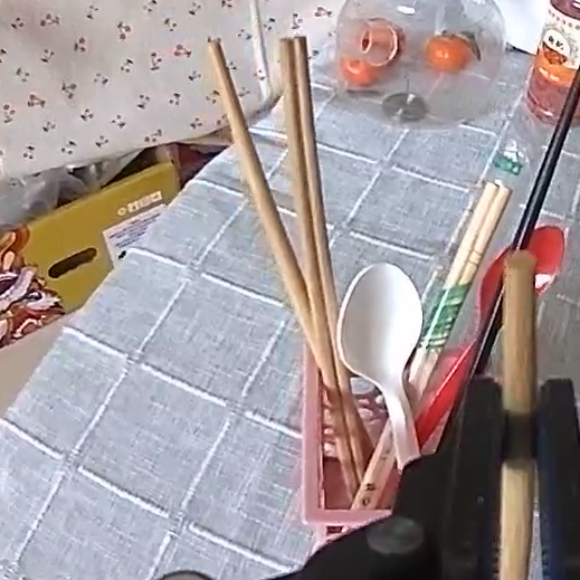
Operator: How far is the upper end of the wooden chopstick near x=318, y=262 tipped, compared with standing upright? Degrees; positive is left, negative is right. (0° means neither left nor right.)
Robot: 6
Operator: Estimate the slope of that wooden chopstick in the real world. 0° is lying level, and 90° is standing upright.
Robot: 72°.
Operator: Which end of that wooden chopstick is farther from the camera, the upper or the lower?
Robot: The lower end.
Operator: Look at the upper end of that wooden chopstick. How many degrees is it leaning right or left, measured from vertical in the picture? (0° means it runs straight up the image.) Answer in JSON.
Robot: {"direction": "left", "degrees": 8}
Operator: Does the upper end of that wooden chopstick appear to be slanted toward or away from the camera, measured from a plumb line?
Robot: Away.
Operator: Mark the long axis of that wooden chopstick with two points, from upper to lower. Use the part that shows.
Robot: x=292, y=37 and x=358, y=484
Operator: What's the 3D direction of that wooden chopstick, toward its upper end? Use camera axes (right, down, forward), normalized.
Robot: x=-0.15, y=-0.81, z=-0.57
